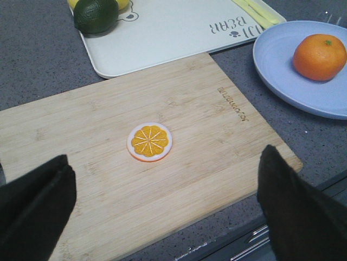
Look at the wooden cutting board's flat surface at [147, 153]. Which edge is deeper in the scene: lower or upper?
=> upper
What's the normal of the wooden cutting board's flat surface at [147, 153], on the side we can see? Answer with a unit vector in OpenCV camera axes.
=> x=0.03, y=-0.58, z=-0.81
